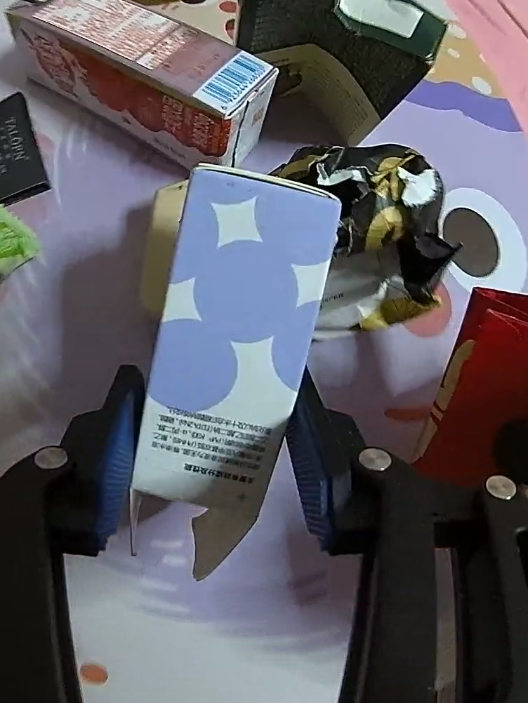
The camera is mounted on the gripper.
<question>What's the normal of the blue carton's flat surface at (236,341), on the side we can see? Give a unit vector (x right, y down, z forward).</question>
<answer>(0.08, 0.28, -0.96)</answer>
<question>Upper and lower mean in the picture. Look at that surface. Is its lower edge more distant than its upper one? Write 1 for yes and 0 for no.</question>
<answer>1</answer>
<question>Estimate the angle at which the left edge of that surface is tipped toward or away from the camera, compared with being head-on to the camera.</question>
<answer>1 degree toward the camera</answer>
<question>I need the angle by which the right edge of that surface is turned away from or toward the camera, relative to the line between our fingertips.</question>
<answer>4 degrees toward the camera</answer>
